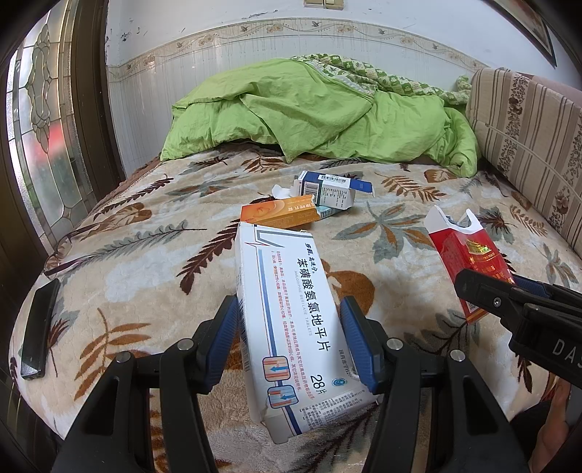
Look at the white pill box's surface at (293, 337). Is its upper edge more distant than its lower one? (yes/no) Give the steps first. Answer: Normal (right, down, forward): (0.30, -0.68, -0.67)
Result: yes
